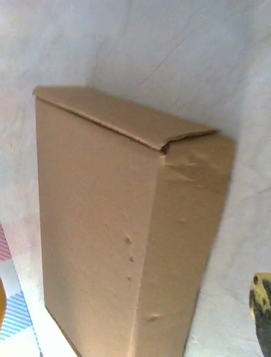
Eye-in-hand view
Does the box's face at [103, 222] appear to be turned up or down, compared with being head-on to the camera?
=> Down
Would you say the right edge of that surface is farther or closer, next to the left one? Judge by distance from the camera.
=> Closer
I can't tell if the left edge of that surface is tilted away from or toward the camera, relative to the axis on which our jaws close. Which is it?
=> Away from the camera
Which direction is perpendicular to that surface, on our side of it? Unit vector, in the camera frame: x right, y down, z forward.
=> [-0.73, 0.23, -0.64]
